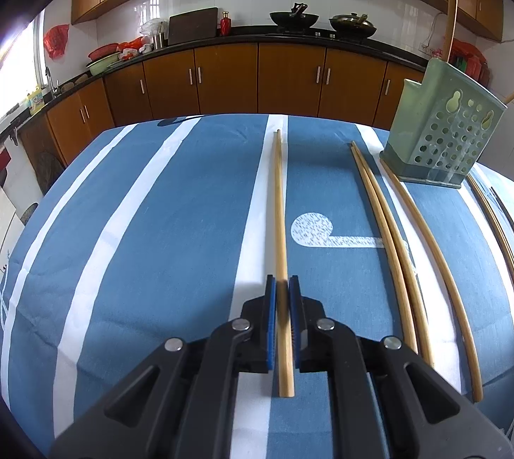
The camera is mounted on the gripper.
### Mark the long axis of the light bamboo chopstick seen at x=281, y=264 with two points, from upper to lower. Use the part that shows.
x=276, y=129 and x=287, y=397

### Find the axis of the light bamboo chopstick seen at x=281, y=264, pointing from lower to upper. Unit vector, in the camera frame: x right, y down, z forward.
[0.04, -0.77, 0.64]

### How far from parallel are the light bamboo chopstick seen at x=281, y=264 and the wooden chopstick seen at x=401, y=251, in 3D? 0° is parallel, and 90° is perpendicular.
2 deg.

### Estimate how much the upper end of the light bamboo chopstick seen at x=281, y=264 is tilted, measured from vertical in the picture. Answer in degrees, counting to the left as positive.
2

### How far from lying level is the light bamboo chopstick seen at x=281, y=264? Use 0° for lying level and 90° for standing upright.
1 deg.

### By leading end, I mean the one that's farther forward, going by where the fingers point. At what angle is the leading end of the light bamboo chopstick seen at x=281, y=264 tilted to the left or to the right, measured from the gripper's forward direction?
2 deg left.

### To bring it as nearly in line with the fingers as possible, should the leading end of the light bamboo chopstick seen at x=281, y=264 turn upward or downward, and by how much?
Turn it 35 deg down.

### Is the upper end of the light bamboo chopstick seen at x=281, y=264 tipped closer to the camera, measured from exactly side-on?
No.

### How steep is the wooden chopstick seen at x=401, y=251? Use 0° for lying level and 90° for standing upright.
0 deg.

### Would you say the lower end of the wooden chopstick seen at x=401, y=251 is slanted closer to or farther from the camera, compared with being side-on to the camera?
Closer.

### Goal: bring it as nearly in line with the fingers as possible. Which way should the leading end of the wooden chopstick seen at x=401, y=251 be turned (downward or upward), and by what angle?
Turn it 37 deg down.

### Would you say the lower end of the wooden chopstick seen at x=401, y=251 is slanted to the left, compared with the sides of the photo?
No.

